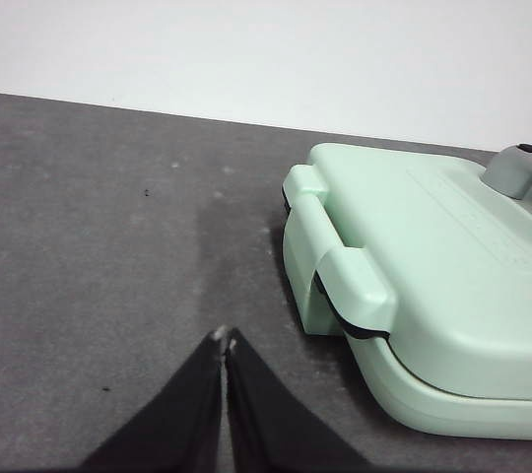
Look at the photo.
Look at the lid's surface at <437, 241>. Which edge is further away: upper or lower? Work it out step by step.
Normal (right, down, forward): x=0.17, y=-0.84, z=-0.51
Result: Upper

